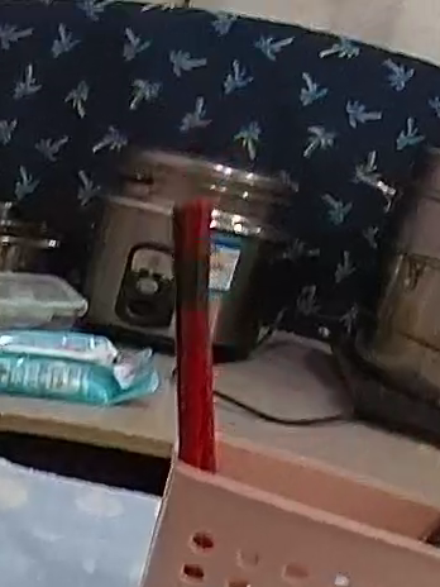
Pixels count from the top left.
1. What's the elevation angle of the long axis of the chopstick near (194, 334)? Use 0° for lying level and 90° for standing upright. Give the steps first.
Ends: lower (197, 471); upper (191, 199)
Axis, upper to lower (right, down, forward): [0.01, 0.98, 0.19]
Up: [0.26, -0.95, -0.17]
Result: 74 degrees
